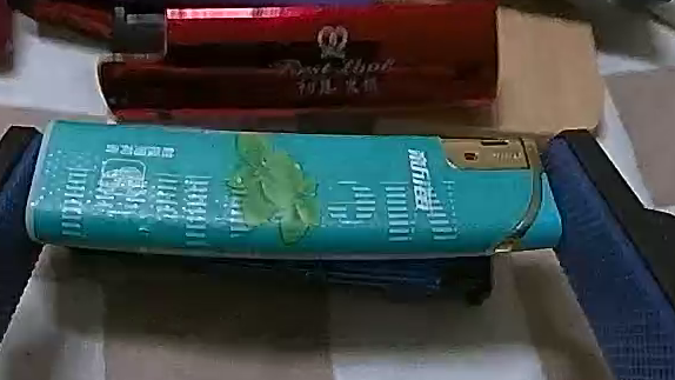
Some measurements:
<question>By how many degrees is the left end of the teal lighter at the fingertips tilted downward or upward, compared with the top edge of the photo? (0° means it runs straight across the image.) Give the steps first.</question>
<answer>Ends: left (28, 180); right (560, 195)
Result: Up by 2°.</answer>
